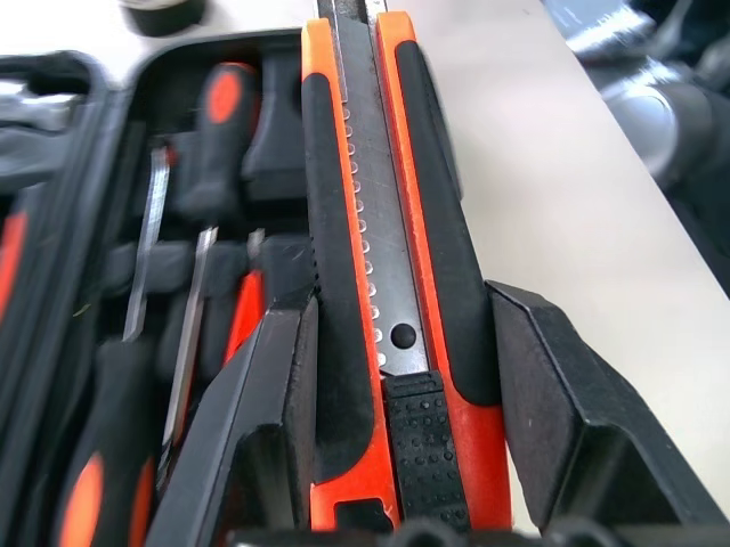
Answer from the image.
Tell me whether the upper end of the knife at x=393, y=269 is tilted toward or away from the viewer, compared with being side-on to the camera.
Away.

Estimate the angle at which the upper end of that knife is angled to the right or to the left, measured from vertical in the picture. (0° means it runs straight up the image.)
8 degrees left.

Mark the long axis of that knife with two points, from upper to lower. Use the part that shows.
x=356, y=2 and x=429, y=533

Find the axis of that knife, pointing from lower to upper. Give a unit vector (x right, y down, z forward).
x=-0.10, y=-0.90, z=0.43

